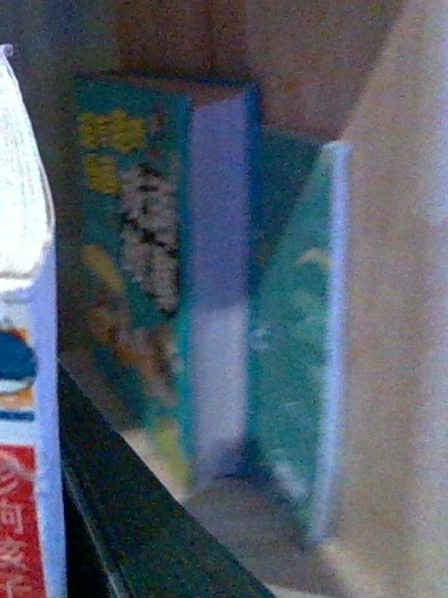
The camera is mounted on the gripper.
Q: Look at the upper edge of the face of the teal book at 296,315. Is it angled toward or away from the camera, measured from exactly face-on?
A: Toward
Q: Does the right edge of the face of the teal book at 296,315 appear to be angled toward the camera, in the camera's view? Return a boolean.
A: True
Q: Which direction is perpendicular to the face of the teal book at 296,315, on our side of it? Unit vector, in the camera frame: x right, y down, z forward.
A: x=-0.85, y=0.24, z=-0.48
